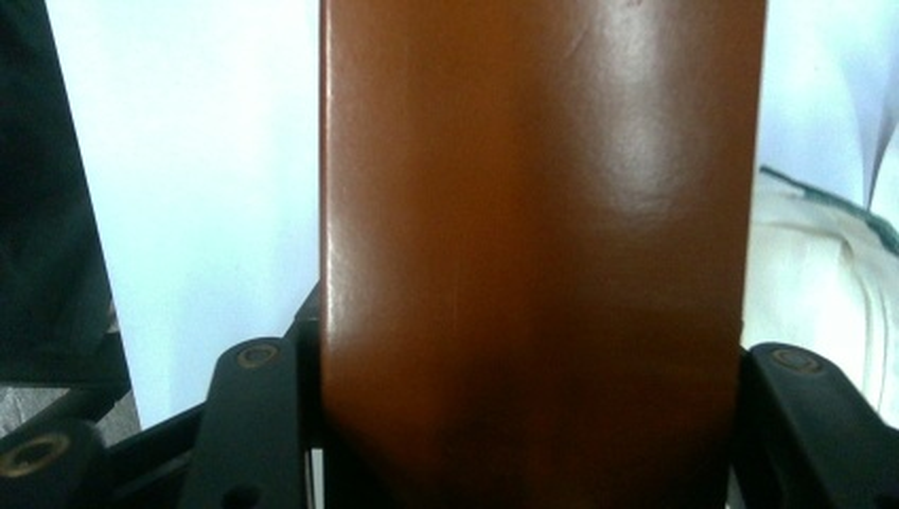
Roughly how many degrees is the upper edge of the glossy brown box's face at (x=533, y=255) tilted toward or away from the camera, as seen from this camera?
7° toward.
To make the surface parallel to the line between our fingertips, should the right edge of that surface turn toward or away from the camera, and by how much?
Turn it 2° away from the camera.
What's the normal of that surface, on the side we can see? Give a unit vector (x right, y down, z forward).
x=-0.03, y=0.12, z=-0.99
